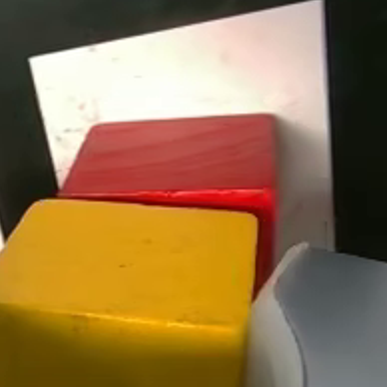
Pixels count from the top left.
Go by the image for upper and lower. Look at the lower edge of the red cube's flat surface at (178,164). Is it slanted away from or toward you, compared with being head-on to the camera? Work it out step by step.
Normal (right, down, forward): (-0.03, -0.91, -0.41)
Result: toward

